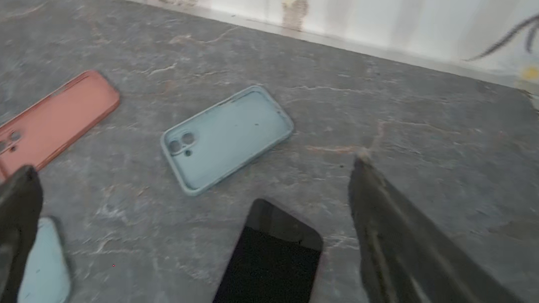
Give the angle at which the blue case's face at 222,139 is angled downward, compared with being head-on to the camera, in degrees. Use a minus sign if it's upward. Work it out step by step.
Normal (right, down, forward): x=0.14, y=-0.52, z=-0.84
Result: -33

